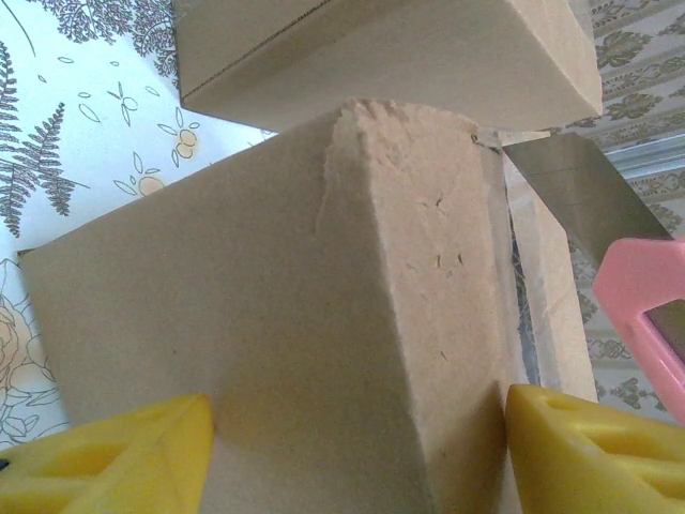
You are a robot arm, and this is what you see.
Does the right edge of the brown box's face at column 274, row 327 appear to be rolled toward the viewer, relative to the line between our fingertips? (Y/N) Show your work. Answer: Normal (right, down, forward): (-0.60, 0.18, -0.78)
Line between the fingertips: (1.00, -0.02, -0.02)
Result: Y
